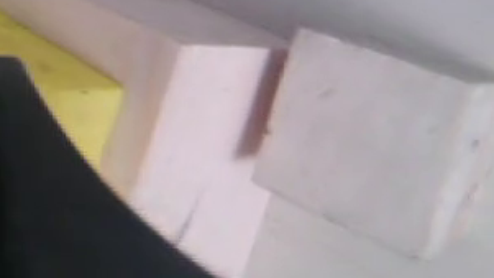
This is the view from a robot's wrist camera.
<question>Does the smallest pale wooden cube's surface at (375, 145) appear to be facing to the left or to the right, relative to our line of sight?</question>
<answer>Left</answer>
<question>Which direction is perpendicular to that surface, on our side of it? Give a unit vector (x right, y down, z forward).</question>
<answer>x=-0.37, y=0.05, z=-0.93</answer>
